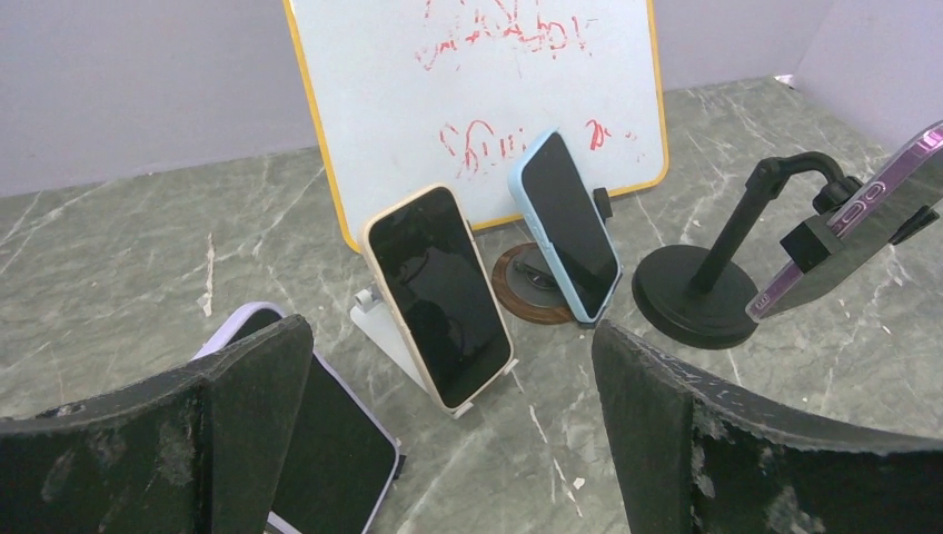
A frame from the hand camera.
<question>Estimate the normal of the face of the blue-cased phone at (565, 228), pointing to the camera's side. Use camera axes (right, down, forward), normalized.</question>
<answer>[0.72, -0.03, -0.69]</answer>
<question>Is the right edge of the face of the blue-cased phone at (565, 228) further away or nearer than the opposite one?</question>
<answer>further away</answer>
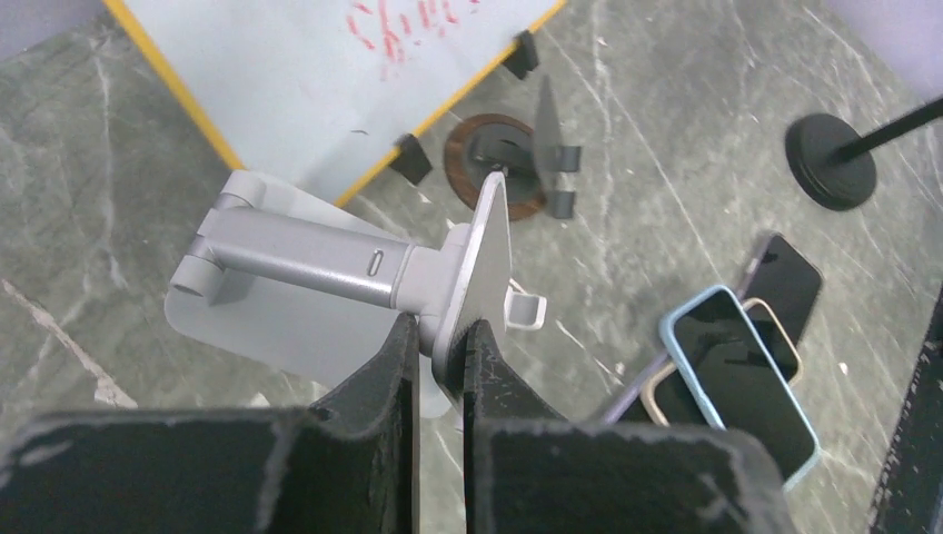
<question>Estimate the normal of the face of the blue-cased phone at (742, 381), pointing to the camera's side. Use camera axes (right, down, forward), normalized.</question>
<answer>[0.30, -0.26, -0.92]</answer>
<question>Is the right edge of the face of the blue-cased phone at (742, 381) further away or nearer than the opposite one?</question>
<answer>further away</answer>
